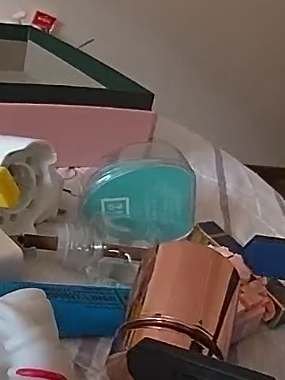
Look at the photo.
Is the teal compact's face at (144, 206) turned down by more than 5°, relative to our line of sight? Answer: yes
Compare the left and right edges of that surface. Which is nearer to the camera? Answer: left
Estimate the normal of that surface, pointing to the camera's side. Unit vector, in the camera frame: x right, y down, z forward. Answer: (0.21, 0.33, -0.92)
